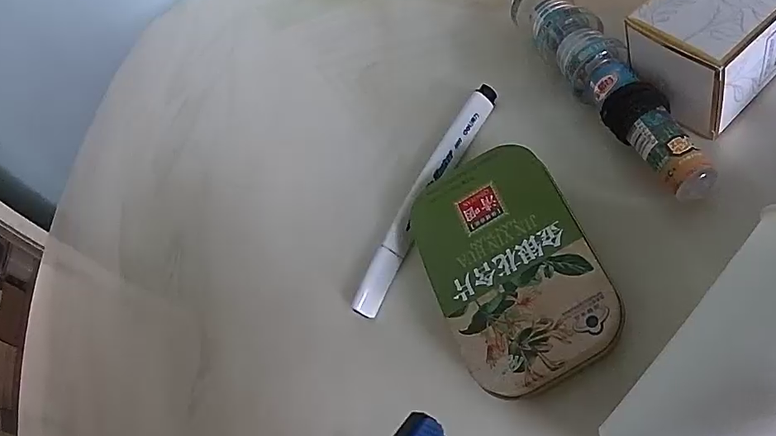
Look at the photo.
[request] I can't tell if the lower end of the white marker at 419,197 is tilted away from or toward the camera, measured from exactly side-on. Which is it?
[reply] Toward the camera.
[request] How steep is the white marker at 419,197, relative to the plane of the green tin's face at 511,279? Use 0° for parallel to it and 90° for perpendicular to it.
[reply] 1 degree.
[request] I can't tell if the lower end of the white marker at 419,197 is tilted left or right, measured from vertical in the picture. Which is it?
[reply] Left.
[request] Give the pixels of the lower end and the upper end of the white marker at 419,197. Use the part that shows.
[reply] 359,313 and 489,86
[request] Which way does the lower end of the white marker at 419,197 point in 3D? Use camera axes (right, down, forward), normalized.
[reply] [-0.49, 0.86, -0.15]
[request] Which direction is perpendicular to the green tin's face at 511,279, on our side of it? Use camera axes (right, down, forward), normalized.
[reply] [-0.49, -0.44, -0.76]
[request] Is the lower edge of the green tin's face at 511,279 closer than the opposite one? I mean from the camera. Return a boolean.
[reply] True
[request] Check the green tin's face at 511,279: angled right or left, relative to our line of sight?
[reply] Left.
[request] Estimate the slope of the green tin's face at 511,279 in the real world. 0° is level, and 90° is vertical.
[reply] 1 degree.
